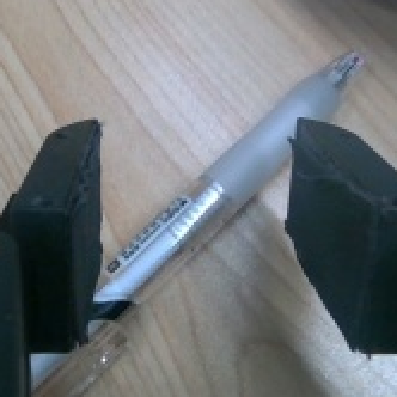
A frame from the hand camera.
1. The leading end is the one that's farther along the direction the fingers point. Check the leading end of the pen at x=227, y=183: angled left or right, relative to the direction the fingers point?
right
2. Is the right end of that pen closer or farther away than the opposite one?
farther away
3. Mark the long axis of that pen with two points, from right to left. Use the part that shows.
x=359, y=55 and x=97, y=308
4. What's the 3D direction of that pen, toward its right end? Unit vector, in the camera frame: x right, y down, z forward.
x=0.70, y=-0.67, z=0.26
